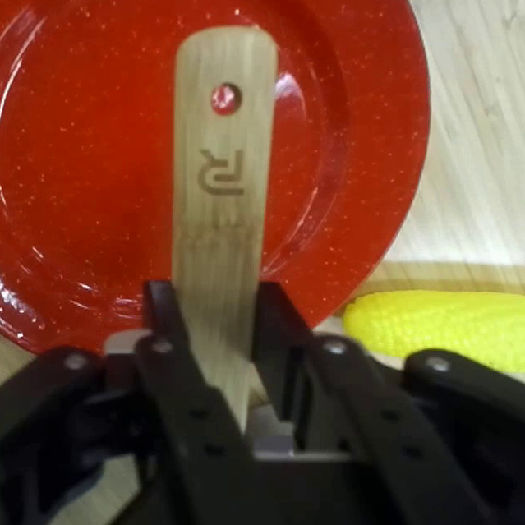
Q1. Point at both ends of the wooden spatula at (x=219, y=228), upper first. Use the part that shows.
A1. (x=220, y=27) and (x=217, y=424)

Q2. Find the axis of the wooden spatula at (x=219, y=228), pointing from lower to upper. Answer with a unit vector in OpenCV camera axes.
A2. x=0.03, y=-0.94, z=-0.33

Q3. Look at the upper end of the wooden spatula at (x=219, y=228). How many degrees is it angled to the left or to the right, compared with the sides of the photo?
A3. 0 degrees

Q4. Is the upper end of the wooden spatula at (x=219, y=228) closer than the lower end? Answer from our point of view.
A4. yes

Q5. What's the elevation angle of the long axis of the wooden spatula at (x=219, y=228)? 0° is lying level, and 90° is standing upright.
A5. 5 degrees

